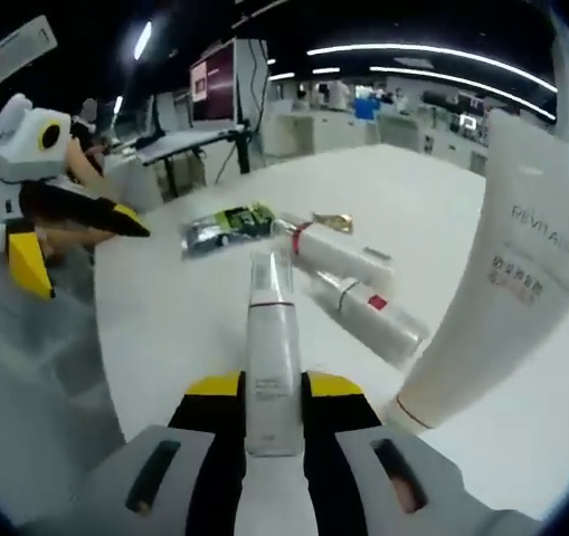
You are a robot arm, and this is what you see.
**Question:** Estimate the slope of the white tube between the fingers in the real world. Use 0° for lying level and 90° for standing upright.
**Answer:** 12°.

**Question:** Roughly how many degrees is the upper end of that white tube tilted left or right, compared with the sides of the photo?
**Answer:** 0°.

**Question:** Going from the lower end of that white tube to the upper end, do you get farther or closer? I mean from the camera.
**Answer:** Farther.

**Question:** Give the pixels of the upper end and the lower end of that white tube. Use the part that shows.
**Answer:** <271, 252> and <272, 456>

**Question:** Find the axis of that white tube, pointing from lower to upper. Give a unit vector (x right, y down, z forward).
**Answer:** x=-0.04, y=-0.78, z=0.63

